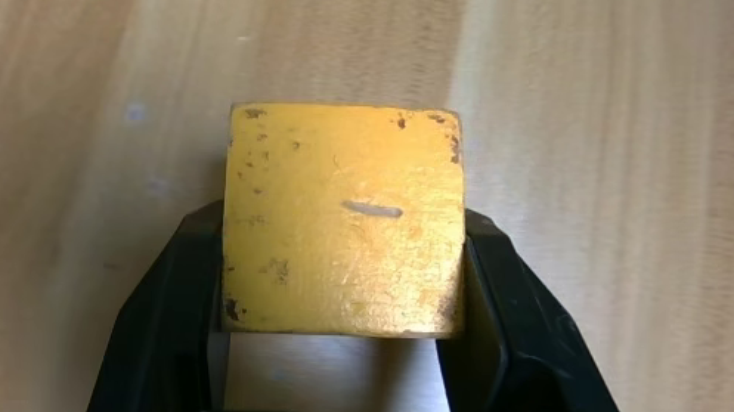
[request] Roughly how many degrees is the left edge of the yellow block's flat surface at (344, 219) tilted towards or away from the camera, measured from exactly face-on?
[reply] 7 degrees towards
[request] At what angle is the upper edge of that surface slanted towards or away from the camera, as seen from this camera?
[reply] 10 degrees away
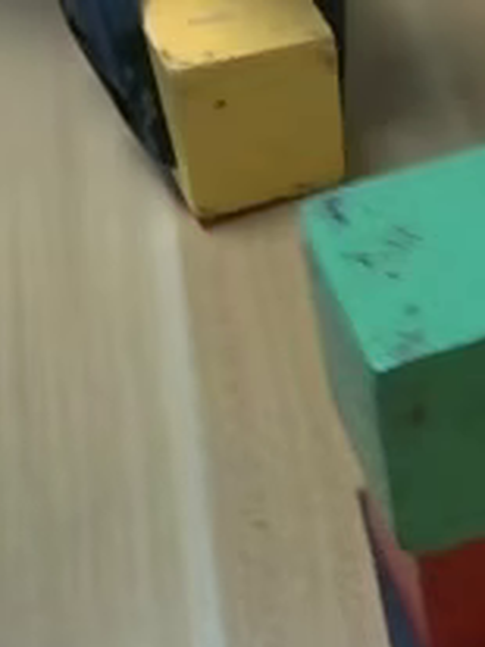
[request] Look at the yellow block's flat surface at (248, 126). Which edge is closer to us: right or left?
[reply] left
